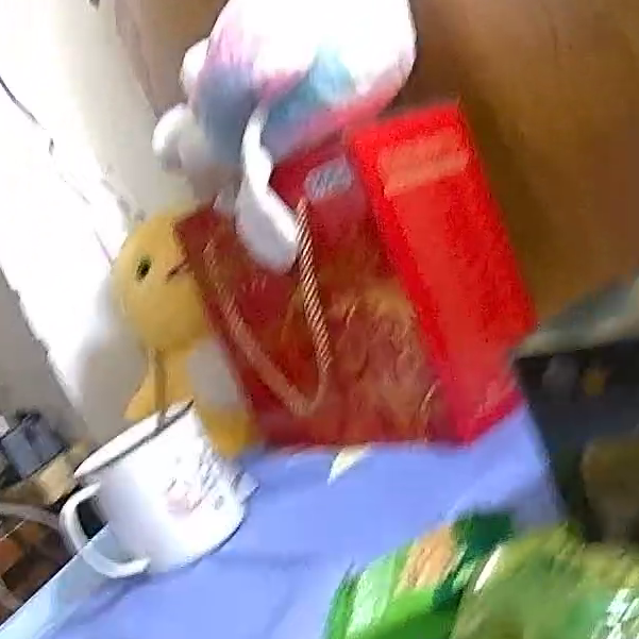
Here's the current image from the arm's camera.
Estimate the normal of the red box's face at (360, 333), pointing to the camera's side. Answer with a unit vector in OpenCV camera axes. [-0.69, 0.36, -0.63]
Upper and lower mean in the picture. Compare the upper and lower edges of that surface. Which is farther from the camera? lower
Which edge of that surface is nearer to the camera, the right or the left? right
